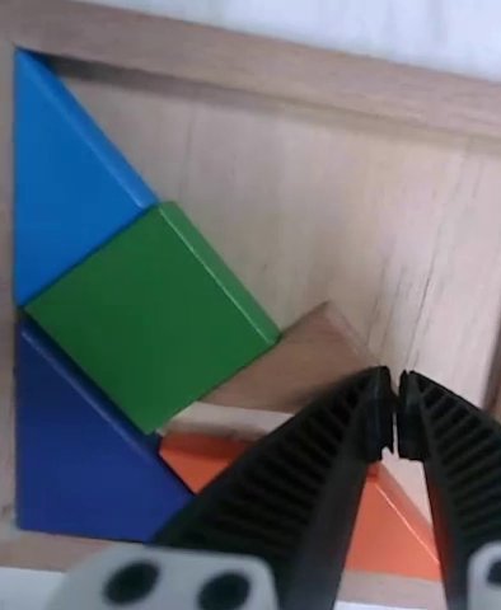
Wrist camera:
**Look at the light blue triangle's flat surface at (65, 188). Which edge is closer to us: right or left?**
The right edge

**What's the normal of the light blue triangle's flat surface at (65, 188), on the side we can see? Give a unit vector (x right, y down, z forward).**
x=-0.23, y=0.26, z=-0.94

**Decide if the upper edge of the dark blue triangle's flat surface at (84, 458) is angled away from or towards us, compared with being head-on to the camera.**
Towards

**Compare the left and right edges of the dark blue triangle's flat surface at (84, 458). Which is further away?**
The left edge

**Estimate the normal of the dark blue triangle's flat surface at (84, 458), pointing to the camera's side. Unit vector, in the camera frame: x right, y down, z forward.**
x=-0.23, y=0.30, z=-0.93

